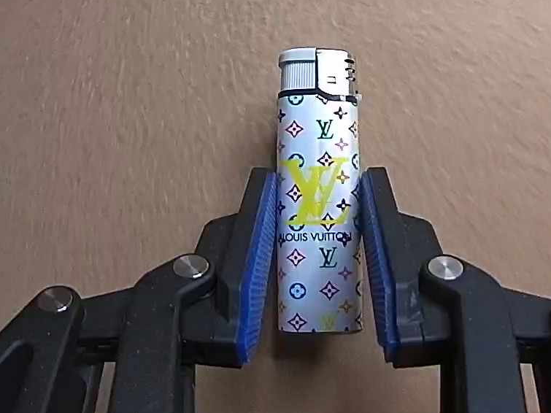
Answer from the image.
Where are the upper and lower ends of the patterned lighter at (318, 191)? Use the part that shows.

(315, 47) and (320, 333)

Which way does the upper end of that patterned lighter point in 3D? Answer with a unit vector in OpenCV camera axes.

[0.00, -1.00, 0.04]

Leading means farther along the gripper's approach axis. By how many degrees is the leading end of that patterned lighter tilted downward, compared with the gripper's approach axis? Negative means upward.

-55

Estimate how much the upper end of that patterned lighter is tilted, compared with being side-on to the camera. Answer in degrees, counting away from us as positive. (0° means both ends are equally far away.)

5

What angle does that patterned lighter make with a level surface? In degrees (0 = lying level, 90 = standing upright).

3°

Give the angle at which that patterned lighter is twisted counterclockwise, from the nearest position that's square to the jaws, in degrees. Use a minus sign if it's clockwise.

1

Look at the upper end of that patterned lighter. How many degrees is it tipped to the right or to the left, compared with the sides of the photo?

1° left

